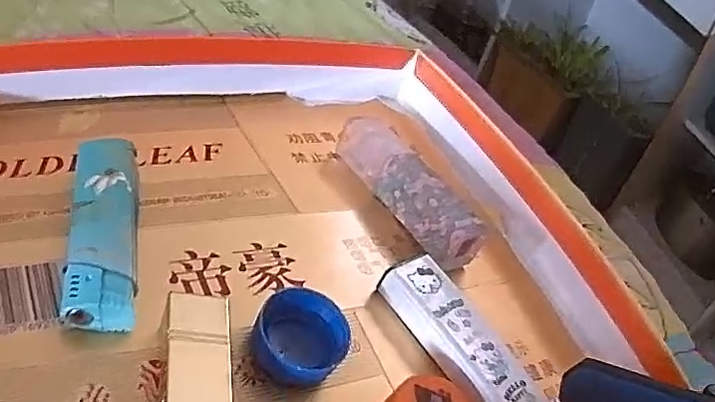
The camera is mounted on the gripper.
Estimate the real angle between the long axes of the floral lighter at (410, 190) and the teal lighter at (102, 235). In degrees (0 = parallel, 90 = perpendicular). 22°
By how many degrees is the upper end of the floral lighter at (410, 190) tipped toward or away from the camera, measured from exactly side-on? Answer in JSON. {"direction": "away", "degrees": 29}
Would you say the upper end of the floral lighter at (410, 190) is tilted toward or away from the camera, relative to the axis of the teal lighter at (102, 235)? toward
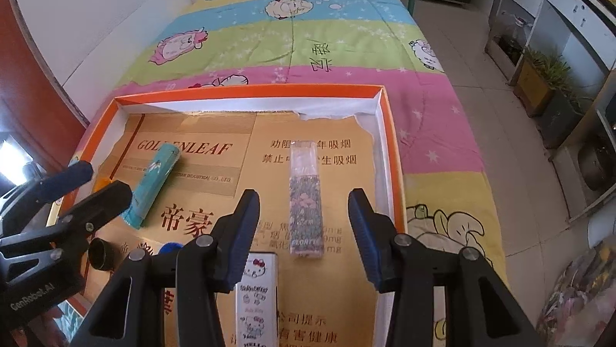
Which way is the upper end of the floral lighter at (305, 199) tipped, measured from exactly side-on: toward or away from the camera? away
